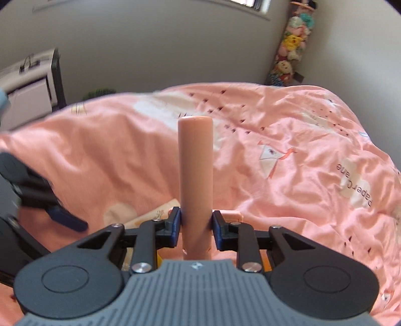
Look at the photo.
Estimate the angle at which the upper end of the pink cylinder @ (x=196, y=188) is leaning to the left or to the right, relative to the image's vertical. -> 0 deg
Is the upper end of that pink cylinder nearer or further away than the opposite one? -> Nearer
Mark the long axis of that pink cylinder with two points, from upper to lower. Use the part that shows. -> (x=196, y=116) and (x=197, y=260)
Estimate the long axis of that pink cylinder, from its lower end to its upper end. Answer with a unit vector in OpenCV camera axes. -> x=0.00, y=-0.98, z=-0.18
